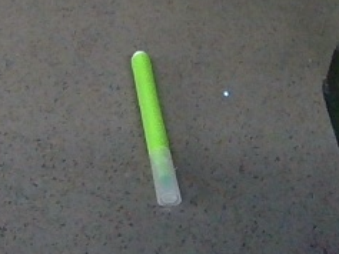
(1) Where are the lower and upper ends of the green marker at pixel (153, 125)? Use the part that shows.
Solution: (170, 205) and (137, 51)
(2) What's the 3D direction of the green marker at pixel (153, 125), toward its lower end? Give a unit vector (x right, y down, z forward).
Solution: (0.17, 0.78, -0.60)
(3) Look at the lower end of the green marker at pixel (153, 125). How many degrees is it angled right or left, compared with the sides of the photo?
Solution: Right by 12 degrees.
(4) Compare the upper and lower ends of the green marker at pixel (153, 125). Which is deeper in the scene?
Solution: Upper.
